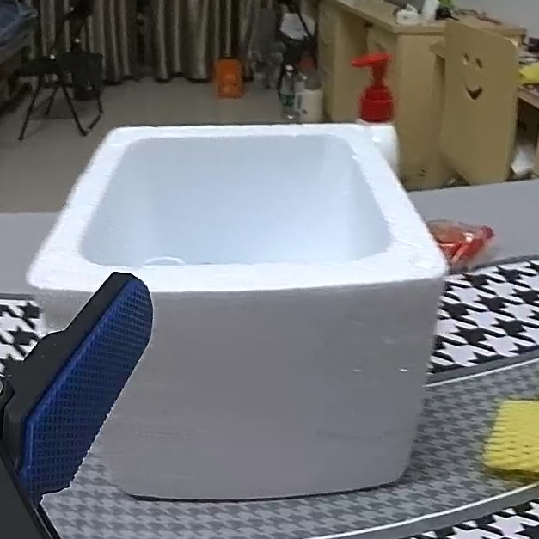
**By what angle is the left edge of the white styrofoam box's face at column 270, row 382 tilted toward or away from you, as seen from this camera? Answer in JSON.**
{"direction": "toward", "degrees": 5}

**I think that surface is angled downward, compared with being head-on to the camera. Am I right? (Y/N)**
Y

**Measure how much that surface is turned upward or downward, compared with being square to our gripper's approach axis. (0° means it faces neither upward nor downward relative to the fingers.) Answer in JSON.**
{"direction": "down", "degrees": 5}

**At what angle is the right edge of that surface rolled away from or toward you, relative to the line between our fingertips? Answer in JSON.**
{"direction": "away", "degrees": 12}

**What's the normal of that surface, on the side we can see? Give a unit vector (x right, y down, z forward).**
[0.05, 0.58, -0.81]

